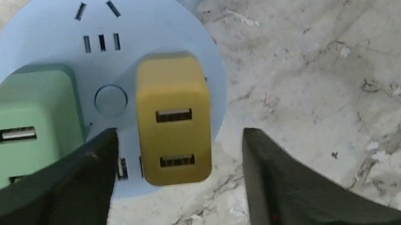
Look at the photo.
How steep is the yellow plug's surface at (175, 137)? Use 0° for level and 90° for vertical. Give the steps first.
Normal (right, down, forward): [0.10, 0.41, -0.91]
Up: [0.14, 0.40, -0.91]
Result: 2 degrees
